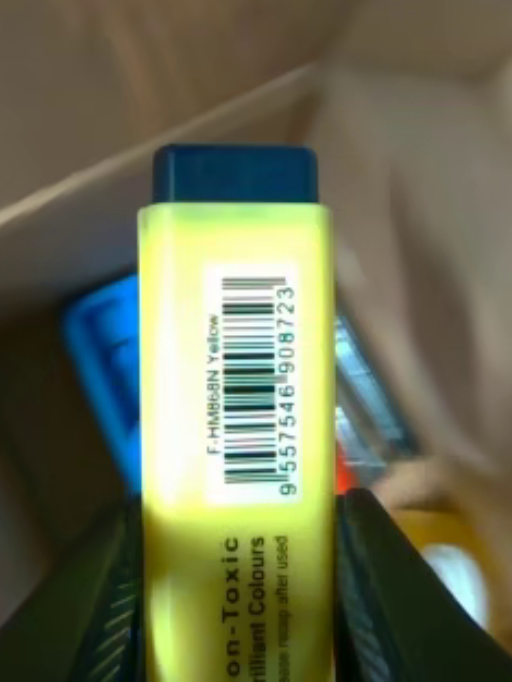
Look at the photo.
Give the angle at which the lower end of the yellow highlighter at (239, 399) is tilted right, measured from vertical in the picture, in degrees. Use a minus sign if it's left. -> 0
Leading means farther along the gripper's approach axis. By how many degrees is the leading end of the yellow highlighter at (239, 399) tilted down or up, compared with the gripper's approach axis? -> 62 degrees up.
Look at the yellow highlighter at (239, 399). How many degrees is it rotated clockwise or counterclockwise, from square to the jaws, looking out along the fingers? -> 0 degrees.
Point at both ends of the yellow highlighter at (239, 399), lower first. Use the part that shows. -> (237, 681) and (241, 146)
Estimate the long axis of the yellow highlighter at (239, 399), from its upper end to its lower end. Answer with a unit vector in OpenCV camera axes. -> (-0.01, 1.00, 0.01)
